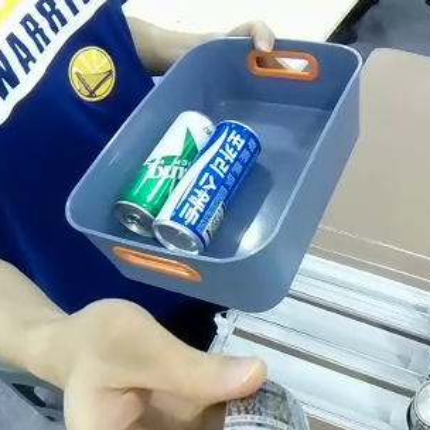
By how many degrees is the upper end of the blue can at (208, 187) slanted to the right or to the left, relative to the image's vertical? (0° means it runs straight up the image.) to the right by 34°
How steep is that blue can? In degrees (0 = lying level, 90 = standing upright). 1°
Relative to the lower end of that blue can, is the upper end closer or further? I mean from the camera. further
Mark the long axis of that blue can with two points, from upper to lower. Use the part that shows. (249, 127) and (167, 248)
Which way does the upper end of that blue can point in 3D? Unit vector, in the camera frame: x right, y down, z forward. [0.48, -0.75, 0.46]
